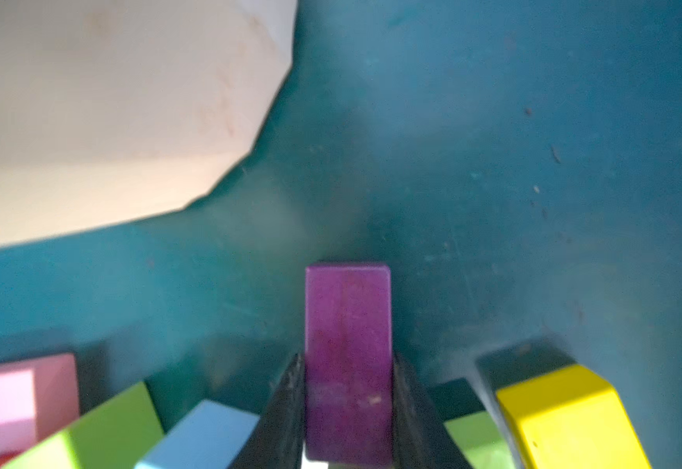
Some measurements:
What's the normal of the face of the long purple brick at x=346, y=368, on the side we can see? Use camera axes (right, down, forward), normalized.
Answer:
[-0.09, -0.06, -0.99]
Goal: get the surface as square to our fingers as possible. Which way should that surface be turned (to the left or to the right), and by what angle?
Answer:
Turn it right by 6°.
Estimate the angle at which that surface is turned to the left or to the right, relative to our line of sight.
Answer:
Left by 4°.
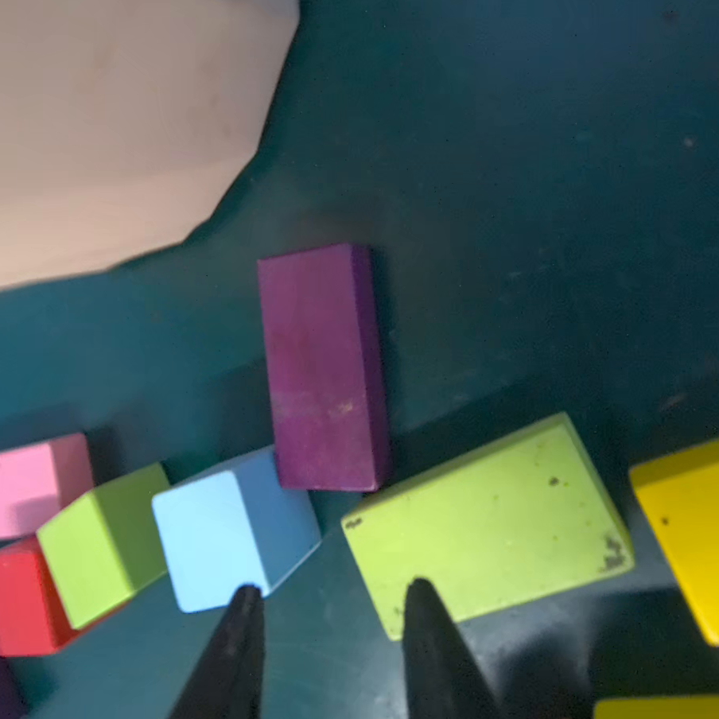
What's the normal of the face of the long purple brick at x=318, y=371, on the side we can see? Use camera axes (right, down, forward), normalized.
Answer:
[-0.36, 0.07, -0.93]
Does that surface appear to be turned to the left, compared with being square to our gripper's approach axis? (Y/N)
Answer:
Y
